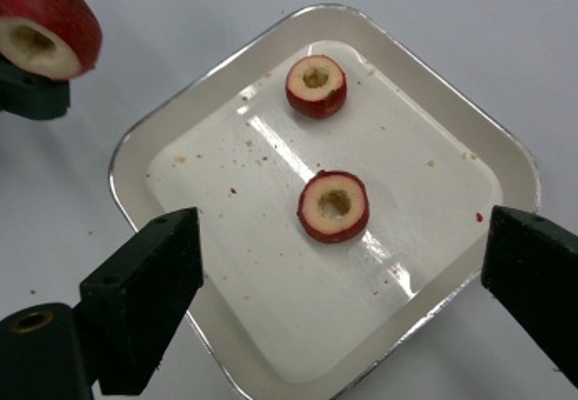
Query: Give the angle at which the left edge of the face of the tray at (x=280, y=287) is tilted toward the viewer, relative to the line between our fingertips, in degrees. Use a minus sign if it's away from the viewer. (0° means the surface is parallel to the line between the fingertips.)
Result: -7
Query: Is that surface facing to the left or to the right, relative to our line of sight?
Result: Left
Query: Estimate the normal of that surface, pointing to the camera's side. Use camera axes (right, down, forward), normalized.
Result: x=-0.16, y=-0.33, z=-0.93
